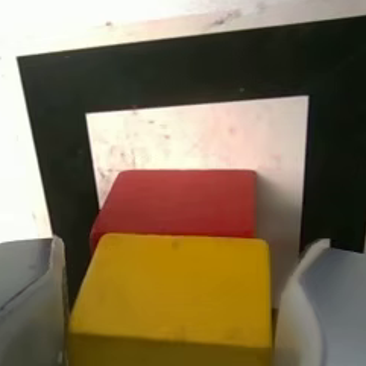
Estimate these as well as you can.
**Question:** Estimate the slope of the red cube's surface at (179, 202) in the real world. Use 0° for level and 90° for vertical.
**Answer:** 90 degrees

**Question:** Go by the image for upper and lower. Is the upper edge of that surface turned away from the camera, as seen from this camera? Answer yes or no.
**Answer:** yes

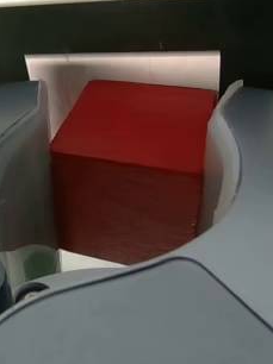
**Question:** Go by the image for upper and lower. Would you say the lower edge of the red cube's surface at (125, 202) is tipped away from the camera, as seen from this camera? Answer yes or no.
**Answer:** yes

